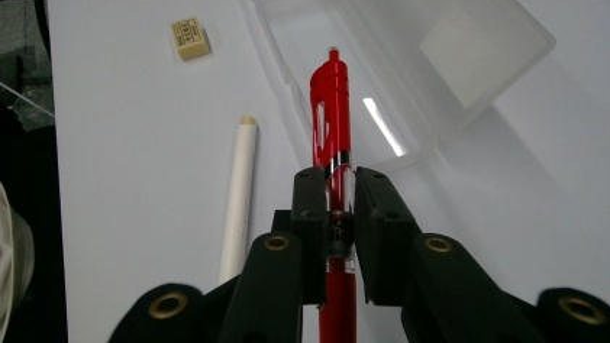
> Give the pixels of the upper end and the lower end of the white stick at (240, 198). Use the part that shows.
(249, 116) and (230, 284)
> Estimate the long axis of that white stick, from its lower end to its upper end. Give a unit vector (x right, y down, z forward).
[0.02, -0.90, 0.43]
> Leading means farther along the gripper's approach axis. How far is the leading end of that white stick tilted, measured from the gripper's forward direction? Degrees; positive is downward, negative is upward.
-46
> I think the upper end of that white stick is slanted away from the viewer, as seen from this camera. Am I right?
Yes
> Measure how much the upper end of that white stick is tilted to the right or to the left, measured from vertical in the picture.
To the right by 6°
